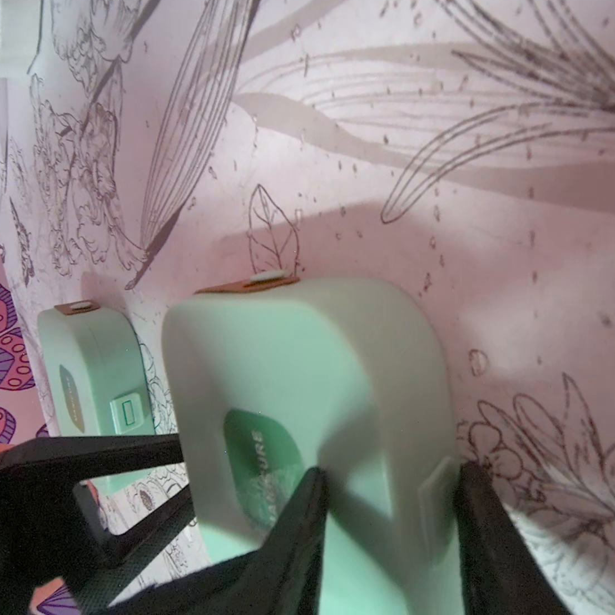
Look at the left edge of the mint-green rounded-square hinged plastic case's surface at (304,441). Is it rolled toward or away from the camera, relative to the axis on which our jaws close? away
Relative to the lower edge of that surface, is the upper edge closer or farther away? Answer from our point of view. closer
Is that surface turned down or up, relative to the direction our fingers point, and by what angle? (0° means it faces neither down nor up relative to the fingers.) 14 degrees up
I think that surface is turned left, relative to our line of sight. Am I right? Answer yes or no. yes
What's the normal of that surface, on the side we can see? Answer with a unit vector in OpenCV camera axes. x=-0.75, y=0.23, z=-0.62
